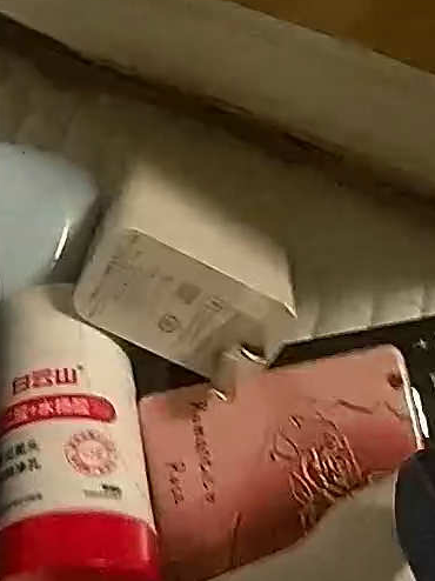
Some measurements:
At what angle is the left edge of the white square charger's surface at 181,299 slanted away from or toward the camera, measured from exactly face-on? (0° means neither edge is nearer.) Away by 4 degrees
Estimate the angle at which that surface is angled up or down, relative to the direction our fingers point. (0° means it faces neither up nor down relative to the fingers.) Down by 9 degrees
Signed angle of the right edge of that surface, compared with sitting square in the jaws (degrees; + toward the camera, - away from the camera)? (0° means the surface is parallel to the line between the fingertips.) 3
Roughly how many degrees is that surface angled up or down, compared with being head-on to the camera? Down by 27 degrees
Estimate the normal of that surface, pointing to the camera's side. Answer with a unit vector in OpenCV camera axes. [-0.02, 0.44, -0.90]
